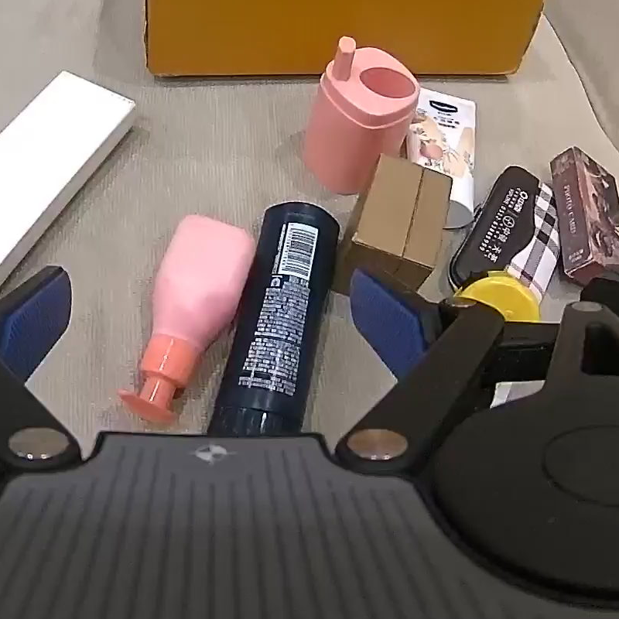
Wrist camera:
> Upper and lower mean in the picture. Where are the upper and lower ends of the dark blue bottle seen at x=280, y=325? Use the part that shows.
x=306, y=202 and x=250, y=447
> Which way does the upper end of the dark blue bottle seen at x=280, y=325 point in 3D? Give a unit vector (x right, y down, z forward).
x=0.17, y=-0.91, z=0.38
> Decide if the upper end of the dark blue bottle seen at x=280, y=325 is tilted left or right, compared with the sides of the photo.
Right
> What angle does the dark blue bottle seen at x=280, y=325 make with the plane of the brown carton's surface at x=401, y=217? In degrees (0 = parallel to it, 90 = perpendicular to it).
1 degree
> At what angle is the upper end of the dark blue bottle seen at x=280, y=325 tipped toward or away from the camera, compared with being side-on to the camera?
22 degrees away
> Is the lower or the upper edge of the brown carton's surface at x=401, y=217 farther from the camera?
Upper
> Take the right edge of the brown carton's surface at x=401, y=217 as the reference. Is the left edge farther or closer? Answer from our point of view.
Closer
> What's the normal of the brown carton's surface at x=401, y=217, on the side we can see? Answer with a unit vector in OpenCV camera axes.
x=0.22, y=-0.36, z=-0.91
